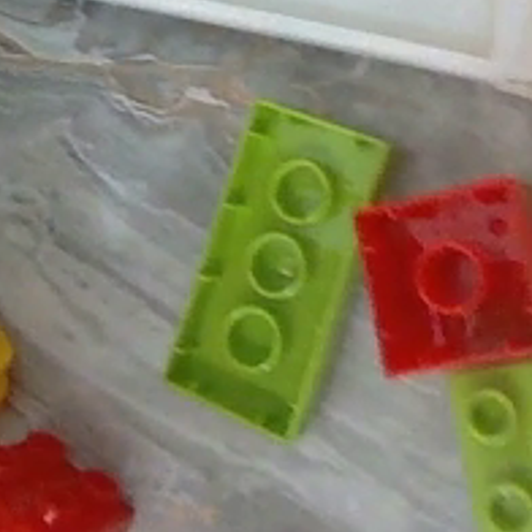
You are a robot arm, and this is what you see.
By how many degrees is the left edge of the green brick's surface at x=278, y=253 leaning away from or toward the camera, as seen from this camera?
23° away from the camera
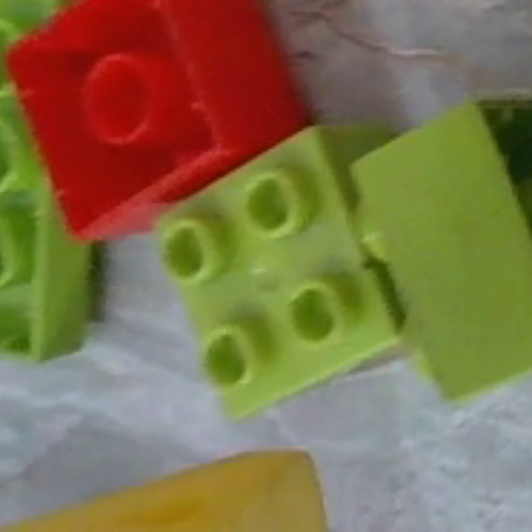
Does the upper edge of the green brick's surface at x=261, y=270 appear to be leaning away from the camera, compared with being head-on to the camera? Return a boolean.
false
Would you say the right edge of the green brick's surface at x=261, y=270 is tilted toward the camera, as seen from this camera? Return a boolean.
true
